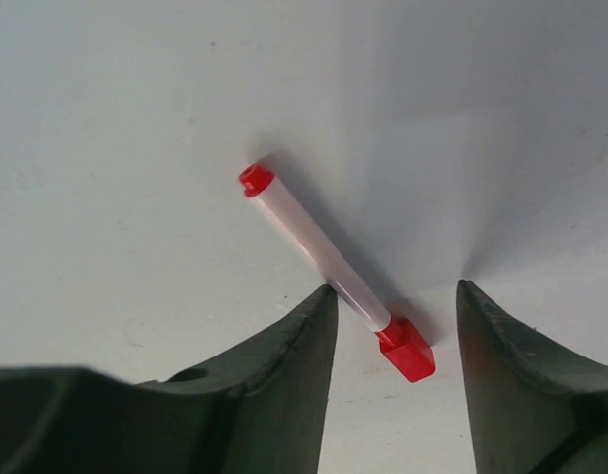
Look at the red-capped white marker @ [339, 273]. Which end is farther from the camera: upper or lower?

Lower

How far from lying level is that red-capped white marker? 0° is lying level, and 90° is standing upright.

5 degrees

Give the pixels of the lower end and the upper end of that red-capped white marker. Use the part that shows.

[430, 376] and [246, 168]

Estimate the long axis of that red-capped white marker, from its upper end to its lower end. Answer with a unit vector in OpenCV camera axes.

x=0.61, y=0.70, z=0.37

